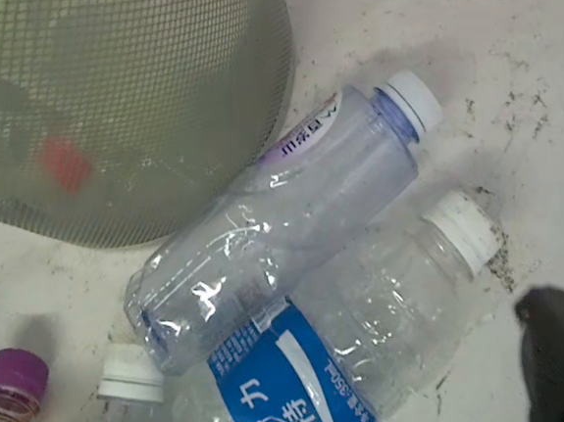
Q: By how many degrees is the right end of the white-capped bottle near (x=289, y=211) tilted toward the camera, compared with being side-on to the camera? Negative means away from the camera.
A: 1
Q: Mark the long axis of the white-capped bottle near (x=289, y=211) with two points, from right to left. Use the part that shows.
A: (x=429, y=89) and (x=141, y=342)
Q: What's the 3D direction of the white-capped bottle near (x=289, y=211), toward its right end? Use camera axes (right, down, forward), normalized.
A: (0.79, -0.62, -0.03)
